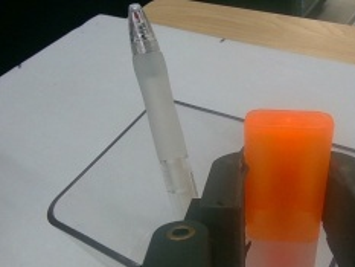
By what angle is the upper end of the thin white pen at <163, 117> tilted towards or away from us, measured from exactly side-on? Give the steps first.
Ends: upper <134, 4>; lower <188, 215>
Axis, lower to upper (right, down, forward): x=-0.22, y=-0.96, z=-0.17
Result: towards by 7°

